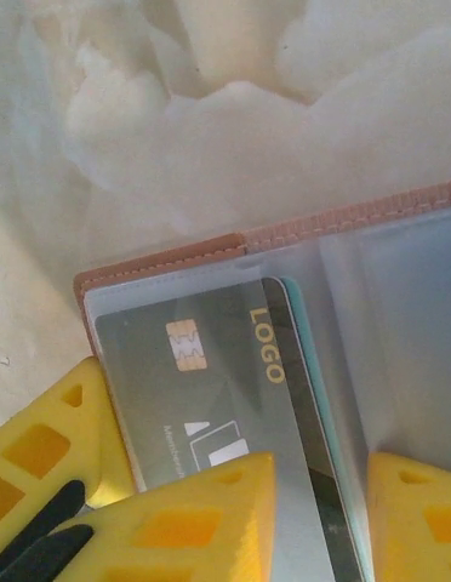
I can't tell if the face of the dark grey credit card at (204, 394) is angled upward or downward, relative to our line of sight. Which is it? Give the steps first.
Normal (right, down, forward): x=-0.57, y=0.19, z=-0.80
Result: down
